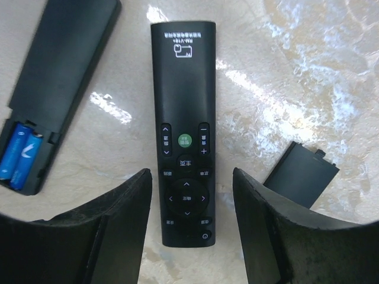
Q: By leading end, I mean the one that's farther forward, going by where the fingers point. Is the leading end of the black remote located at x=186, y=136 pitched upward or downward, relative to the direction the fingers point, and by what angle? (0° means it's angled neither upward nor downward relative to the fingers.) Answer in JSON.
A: {"direction": "up", "degrees": 52}
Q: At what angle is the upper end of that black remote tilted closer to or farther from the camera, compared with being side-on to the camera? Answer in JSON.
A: {"direction": "closer", "degrees": 12}
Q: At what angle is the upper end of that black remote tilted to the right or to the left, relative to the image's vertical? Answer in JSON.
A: {"direction": "left", "degrees": 1}
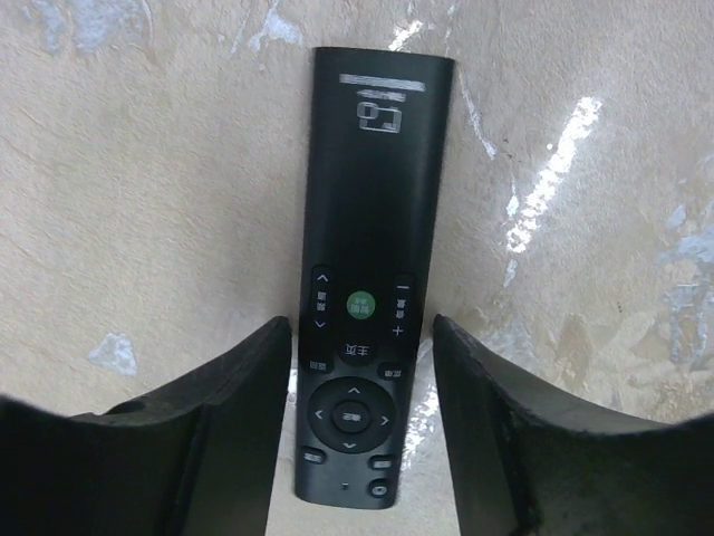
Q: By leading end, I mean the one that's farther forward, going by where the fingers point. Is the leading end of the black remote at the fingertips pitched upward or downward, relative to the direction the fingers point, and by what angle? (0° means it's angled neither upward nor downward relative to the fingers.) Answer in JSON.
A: {"direction": "up", "degrees": 55}
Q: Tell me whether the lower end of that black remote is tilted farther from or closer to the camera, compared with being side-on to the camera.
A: Farther
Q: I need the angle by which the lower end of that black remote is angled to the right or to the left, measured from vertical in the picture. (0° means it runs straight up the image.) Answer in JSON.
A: {"direction": "left", "degrees": 7}
